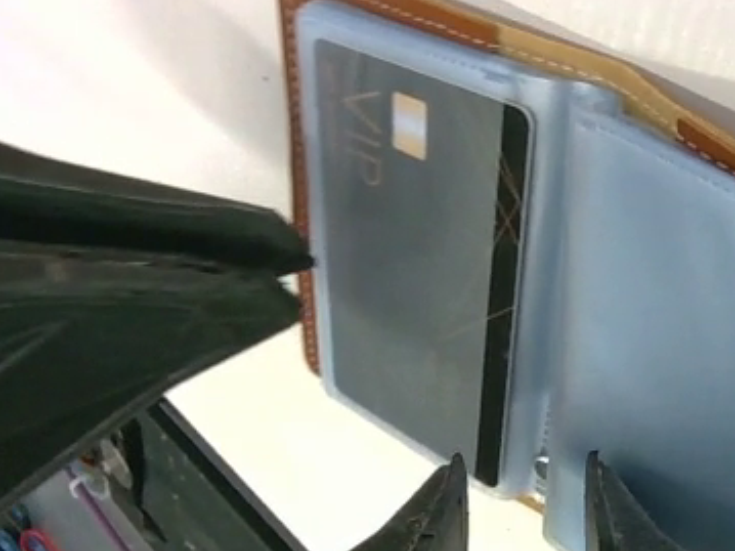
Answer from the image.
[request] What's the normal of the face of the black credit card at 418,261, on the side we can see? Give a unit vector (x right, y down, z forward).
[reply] [-0.76, 0.32, -0.57]
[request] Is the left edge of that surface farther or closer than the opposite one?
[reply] Farther.
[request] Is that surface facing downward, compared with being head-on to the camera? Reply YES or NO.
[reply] YES
